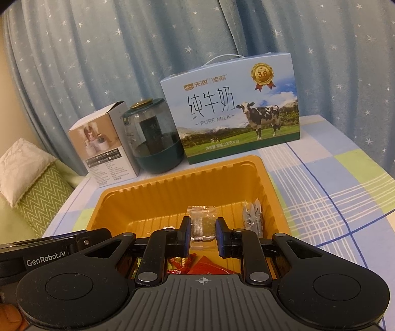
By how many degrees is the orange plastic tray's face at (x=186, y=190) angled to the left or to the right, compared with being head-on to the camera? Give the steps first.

Normal (right, down, forward): (-0.08, 0.39, -0.92)
Result: 8 degrees left

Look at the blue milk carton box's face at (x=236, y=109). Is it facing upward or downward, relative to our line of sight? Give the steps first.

Normal (right, down, forward): (-0.03, 0.50, -0.86)
Result: down

